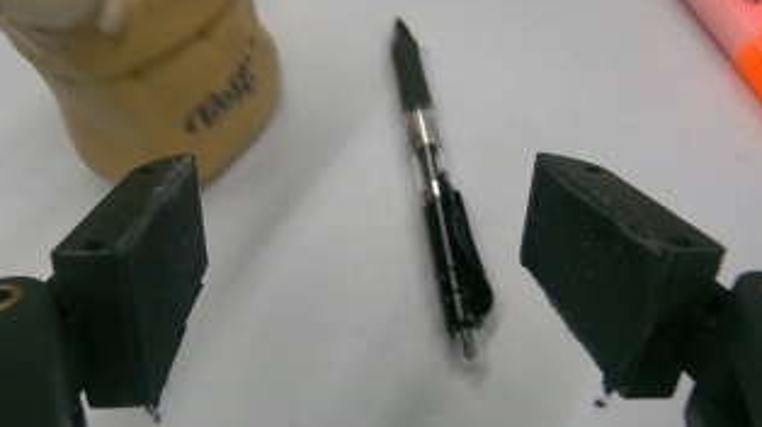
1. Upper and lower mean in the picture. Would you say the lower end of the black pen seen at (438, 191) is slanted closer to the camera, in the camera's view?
Yep.
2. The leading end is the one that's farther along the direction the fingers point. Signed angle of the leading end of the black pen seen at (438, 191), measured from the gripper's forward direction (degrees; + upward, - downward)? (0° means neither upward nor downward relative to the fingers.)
43
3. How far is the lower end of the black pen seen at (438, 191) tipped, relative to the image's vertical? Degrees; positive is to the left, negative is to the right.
-14
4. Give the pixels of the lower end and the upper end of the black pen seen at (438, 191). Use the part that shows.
(479, 359) and (396, 21)
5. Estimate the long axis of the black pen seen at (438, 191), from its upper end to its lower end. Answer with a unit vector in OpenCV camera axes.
(0.15, 0.86, -0.50)
